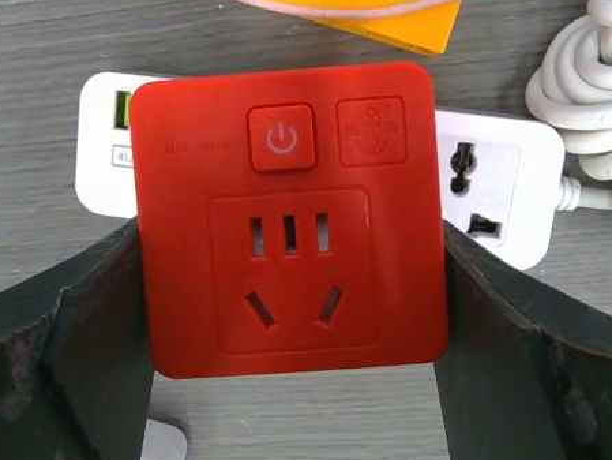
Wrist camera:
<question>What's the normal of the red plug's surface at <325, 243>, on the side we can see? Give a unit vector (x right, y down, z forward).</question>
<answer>(-0.03, 0.16, -0.99)</answer>
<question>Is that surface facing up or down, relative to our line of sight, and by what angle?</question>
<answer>Down by 11°</answer>
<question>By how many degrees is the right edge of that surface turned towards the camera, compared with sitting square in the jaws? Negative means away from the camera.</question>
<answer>1</answer>
